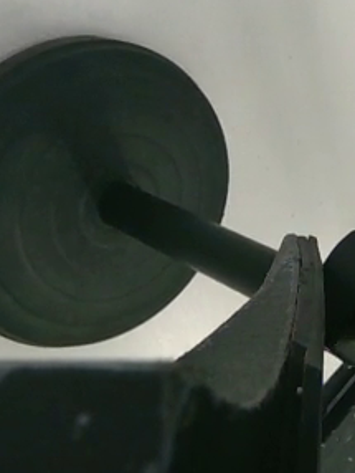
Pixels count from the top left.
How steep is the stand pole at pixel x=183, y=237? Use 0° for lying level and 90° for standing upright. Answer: 86 degrees.
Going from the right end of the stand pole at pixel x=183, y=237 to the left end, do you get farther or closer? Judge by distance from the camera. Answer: Farther.
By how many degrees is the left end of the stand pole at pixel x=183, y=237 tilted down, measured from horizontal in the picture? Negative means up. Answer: -25
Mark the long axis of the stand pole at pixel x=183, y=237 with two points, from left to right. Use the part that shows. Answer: x=96, y=196 and x=266, y=275
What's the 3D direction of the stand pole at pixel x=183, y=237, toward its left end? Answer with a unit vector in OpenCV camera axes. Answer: (-0.54, -0.27, 0.80)
